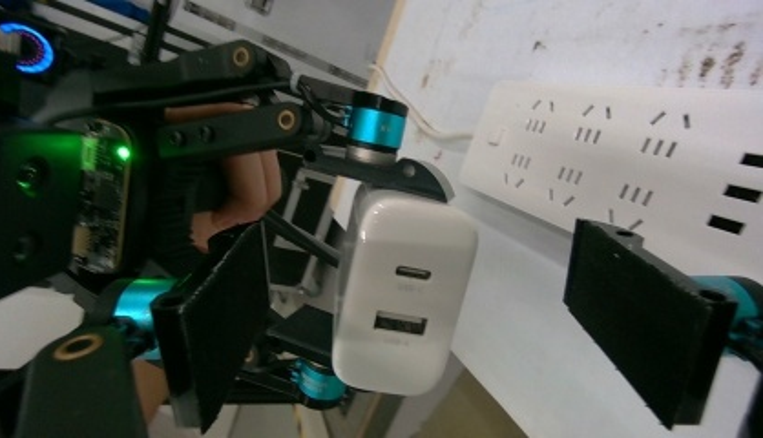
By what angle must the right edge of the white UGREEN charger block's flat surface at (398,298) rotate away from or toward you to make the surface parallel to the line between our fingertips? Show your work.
Normal (right, down, forward): [0.00, 0.19, -0.98]
Line between the fingertips: [1.00, 0.01, 0.02]
Result: Turn it away from me by 1°.
